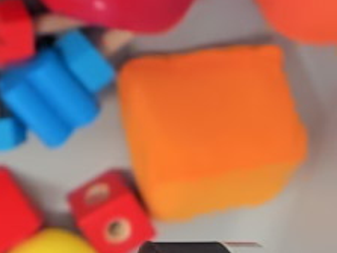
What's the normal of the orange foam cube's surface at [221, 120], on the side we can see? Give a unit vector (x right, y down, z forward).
x=0.33, y=-0.28, z=-0.90
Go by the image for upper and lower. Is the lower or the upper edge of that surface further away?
Upper
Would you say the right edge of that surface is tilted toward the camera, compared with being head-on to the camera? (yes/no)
No
